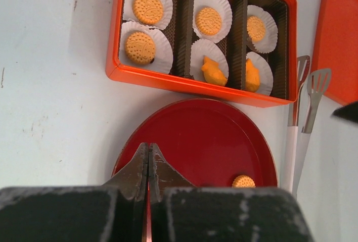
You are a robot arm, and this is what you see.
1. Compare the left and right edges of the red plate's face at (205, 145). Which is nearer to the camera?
Left
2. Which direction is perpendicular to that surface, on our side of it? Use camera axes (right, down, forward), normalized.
(0.48, -0.07, -0.88)
